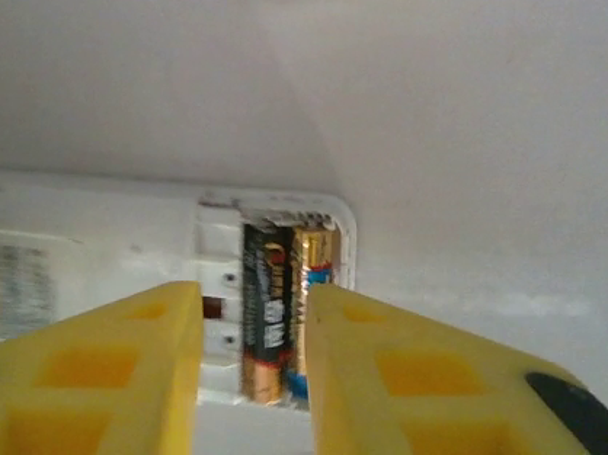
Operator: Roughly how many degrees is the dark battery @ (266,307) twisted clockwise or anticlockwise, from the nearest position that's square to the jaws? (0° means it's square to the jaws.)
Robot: 2 deg clockwise
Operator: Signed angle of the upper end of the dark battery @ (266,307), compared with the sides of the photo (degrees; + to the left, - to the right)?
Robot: -3
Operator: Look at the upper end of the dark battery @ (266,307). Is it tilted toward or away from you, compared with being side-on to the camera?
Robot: toward me
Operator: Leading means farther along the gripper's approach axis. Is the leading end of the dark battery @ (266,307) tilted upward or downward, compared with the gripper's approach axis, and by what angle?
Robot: 71 deg upward
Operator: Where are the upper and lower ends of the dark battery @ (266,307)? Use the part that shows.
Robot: (270,220) and (261,403)
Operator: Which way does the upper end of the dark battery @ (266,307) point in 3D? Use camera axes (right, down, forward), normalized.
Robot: [0.06, -0.94, -0.32]
